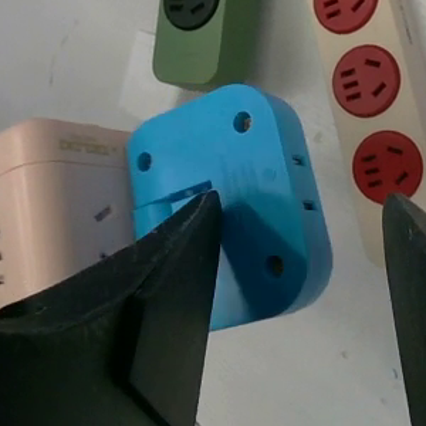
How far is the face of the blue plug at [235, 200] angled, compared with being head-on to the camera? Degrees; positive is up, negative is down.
1

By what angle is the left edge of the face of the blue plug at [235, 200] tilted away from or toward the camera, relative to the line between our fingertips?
27° away from the camera

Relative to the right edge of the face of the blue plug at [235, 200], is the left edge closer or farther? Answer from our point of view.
farther

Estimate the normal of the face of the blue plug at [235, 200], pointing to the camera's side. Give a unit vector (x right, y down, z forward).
[-0.59, 0.00, -0.80]

